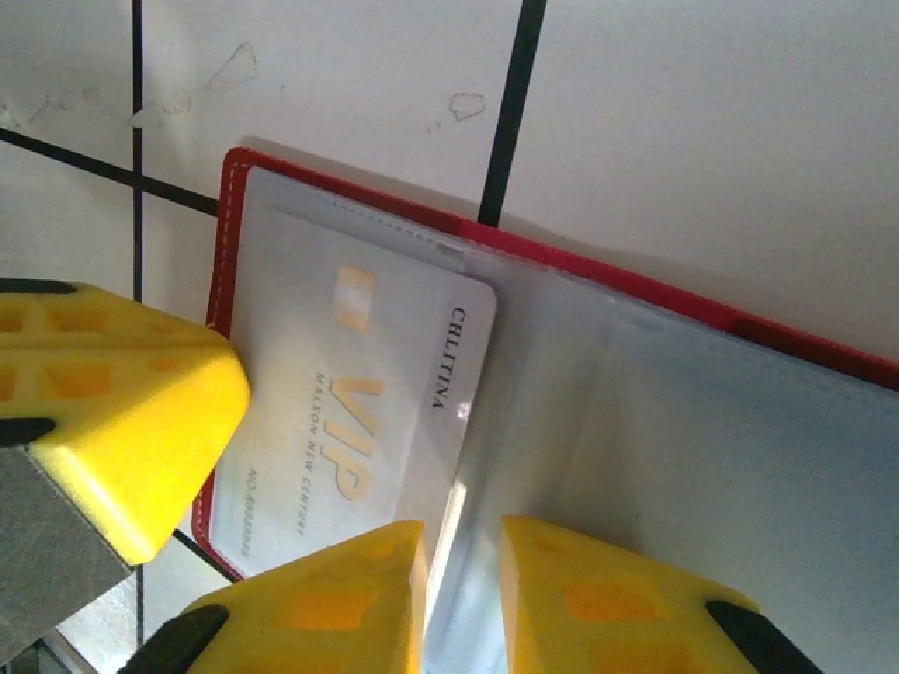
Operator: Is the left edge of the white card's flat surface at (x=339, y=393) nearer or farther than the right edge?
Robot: farther
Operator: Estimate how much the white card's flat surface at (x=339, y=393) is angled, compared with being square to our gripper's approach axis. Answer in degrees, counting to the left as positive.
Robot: 32
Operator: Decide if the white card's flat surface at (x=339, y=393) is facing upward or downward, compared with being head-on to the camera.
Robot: downward
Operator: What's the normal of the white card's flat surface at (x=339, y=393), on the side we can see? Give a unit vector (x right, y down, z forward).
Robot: [-0.53, 0.16, -0.83]
